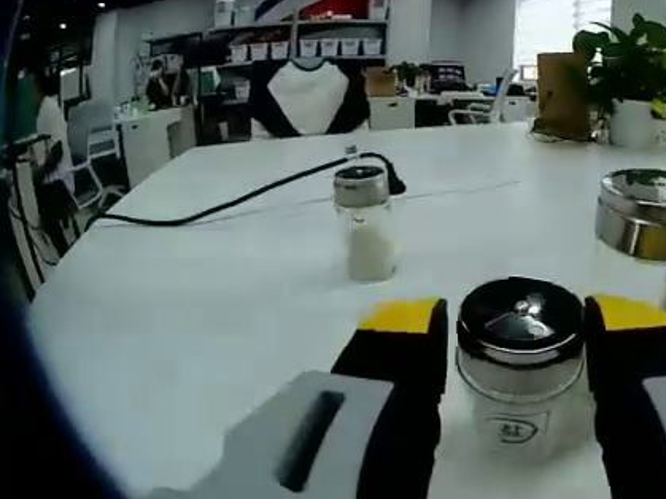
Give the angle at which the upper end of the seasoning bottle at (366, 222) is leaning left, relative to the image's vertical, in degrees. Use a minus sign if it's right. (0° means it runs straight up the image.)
7

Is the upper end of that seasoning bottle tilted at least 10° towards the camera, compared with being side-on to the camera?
Yes.

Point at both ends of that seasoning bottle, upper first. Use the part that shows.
(361, 164) and (375, 280)

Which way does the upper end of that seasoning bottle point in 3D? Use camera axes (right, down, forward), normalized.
(-0.14, -0.89, -0.42)

